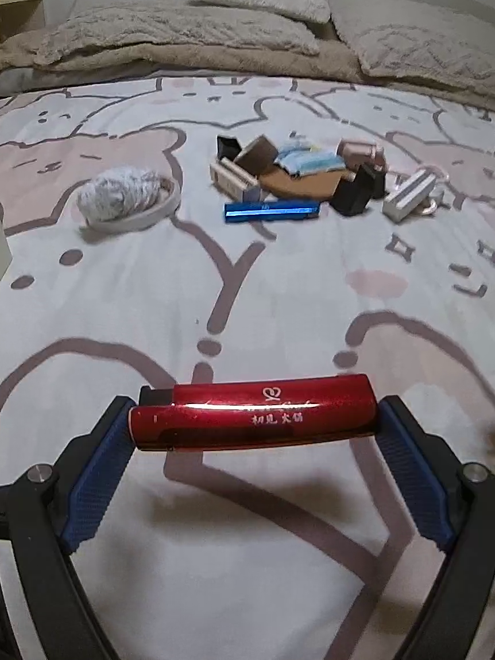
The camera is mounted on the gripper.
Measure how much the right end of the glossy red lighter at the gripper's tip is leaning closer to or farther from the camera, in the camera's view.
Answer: 4° farther
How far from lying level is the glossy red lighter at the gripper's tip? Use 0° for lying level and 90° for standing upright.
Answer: 0°
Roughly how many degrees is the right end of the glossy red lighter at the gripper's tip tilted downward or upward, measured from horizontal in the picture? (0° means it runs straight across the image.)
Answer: 5° up
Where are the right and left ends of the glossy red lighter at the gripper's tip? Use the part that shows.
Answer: (378, 402) and (126, 422)
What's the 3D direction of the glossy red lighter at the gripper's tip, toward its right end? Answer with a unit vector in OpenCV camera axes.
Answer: (1.00, -0.06, 0.07)
